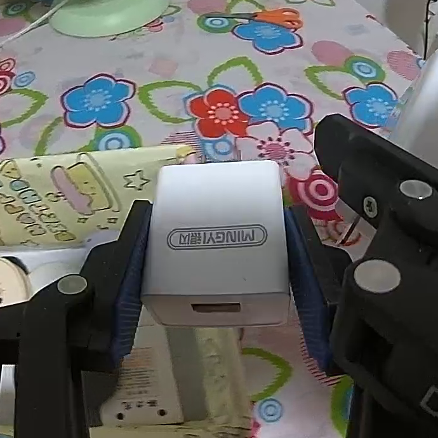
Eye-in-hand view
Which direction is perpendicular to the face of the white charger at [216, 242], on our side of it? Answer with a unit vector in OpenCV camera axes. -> [-0.12, -0.49, -0.86]
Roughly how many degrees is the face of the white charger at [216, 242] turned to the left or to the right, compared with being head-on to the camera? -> Left by 8 deg.
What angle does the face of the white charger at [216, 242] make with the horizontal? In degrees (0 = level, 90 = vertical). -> 8 deg.
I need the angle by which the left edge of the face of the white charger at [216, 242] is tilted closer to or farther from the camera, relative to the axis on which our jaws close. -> Farther by 8 deg.
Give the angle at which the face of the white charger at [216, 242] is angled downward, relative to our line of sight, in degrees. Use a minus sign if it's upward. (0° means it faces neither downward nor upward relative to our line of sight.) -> -26
